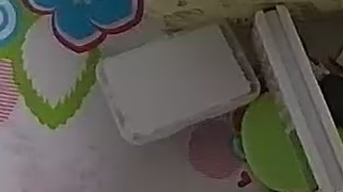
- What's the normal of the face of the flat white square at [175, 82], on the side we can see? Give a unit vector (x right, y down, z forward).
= [-0.09, -0.19, -0.98]
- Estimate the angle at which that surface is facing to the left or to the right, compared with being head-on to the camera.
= 5 degrees left
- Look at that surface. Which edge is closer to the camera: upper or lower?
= lower
